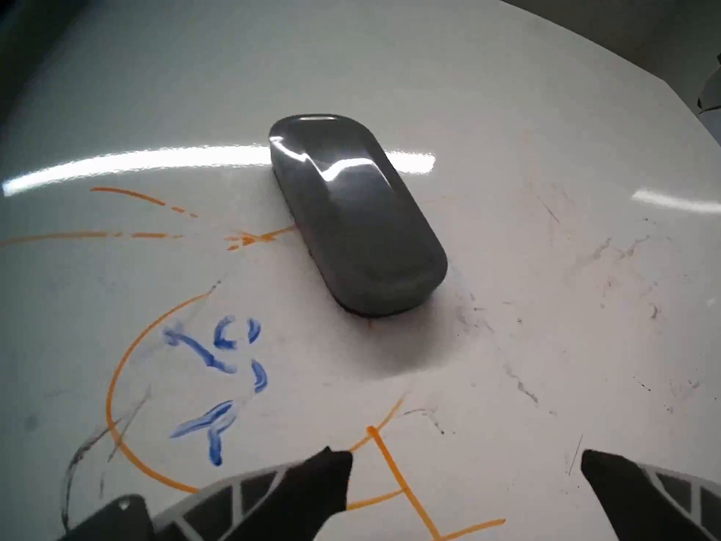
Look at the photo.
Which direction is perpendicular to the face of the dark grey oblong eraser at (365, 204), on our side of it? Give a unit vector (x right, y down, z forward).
x=0.14, y=-0.59, z=-0.80
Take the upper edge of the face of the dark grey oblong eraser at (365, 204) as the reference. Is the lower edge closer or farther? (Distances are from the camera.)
closer
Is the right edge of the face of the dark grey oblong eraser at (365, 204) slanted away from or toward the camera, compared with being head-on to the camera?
away
